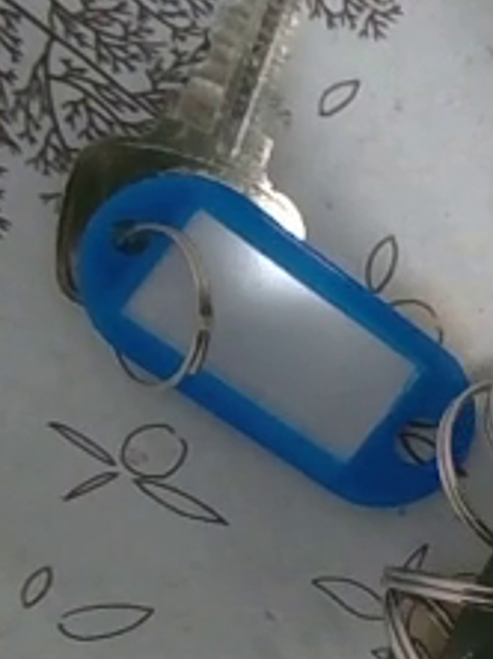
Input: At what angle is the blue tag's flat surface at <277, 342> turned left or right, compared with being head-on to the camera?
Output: right by 4°
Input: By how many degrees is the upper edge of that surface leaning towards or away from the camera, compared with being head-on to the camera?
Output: towards by 7°
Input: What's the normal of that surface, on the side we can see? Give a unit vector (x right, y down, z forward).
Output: x=0.04, y=0.12, z=-0.99
